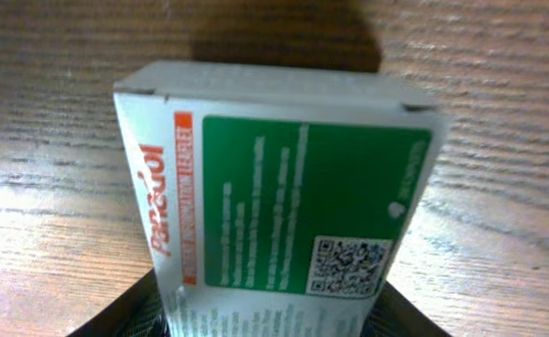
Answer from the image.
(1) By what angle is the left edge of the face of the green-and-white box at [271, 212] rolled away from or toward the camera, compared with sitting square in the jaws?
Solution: away by 4 degrees
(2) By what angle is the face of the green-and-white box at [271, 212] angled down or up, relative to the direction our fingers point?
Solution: down by 3 degrees
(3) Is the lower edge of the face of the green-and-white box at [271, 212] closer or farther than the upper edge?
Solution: farther
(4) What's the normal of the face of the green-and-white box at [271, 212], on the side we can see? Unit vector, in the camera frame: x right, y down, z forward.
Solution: (0.00, 0.46, -0.89)
